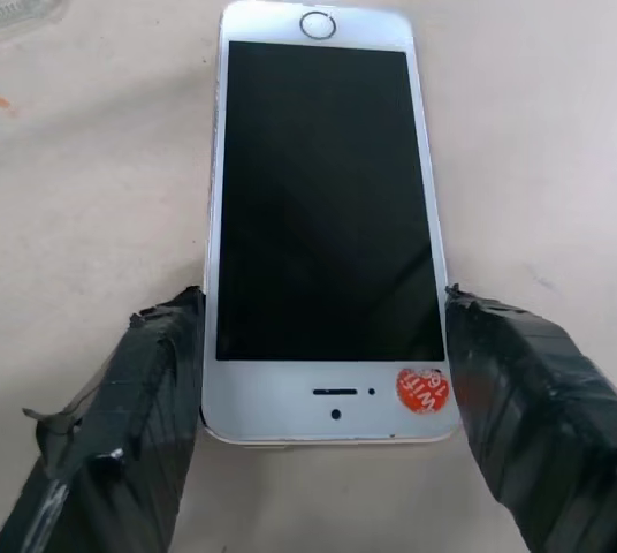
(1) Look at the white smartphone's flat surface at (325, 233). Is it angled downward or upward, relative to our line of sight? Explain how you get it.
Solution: Normal (right, down, forward): x=0.14, y=-0.34, z=-0.93
Result: up
